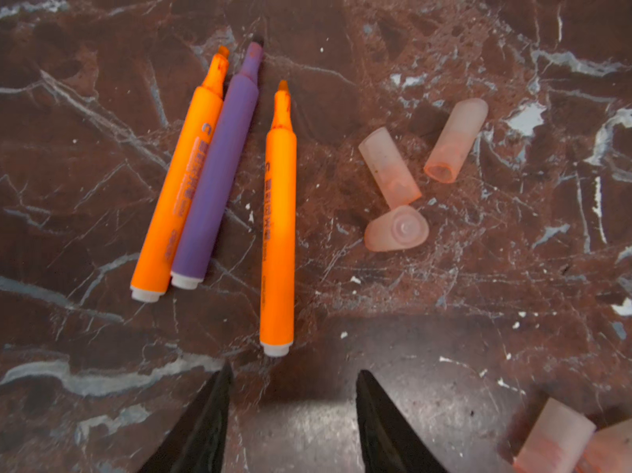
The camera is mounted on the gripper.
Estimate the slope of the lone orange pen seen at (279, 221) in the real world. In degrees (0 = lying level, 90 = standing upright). 0°
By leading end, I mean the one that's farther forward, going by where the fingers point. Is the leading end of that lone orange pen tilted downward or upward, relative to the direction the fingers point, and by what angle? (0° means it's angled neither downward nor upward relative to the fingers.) 58° up
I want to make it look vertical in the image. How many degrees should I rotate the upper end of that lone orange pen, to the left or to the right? turn it 2° left
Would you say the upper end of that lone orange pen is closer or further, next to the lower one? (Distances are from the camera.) further
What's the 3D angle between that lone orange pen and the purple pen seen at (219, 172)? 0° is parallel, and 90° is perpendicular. 15°
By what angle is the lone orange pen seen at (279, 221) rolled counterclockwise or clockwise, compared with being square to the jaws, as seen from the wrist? 2° CW
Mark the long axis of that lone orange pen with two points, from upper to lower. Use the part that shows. (284, 80) and (275, 356)
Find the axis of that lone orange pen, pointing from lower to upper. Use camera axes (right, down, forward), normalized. (0.02, -1.00, 0.09)
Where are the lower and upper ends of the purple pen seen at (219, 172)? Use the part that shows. (183, 288) and (259, 43)
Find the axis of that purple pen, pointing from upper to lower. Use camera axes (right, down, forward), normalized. (-0.28, 0.95, -0.11)
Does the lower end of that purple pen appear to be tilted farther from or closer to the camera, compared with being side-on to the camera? closer
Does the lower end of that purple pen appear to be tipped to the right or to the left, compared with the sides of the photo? left
